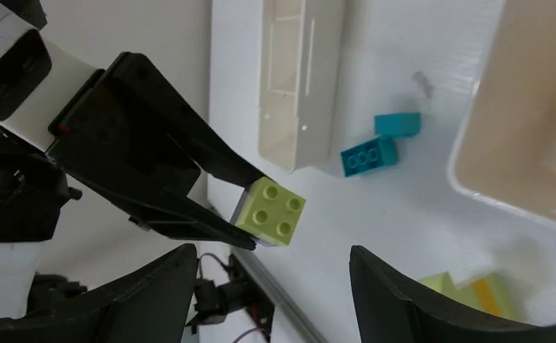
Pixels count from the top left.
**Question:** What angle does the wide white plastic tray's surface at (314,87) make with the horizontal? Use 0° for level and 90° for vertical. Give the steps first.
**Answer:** Normal (right, down, forward): (0.59, 0.27, -0.76)
Up: (-0.85, 0.10, -0.51)
Result: 85 degrees.

